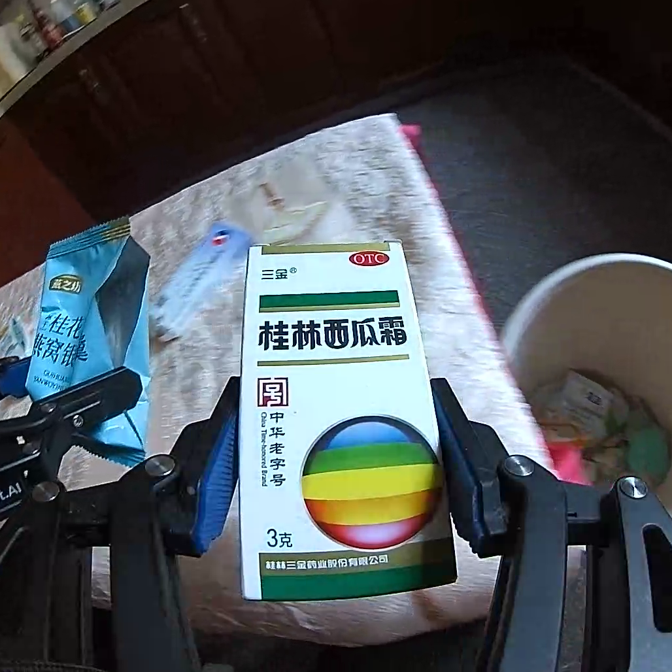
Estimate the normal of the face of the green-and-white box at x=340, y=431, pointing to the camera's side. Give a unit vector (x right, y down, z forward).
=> (0.01, -0.44, -0.90)
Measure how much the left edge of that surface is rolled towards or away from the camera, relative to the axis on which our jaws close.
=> 0 degrees
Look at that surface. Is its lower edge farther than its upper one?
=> No
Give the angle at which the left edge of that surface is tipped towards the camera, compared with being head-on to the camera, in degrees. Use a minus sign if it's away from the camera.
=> 1
